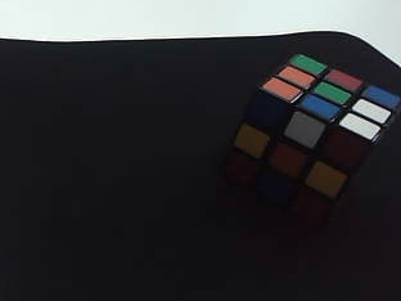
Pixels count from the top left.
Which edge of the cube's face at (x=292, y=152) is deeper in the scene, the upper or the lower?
The lower edge.
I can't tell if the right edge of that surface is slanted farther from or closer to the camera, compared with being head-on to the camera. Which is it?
Closer to the camera.
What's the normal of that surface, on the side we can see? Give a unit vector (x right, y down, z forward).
[-0.44, 0.41, -0.80]
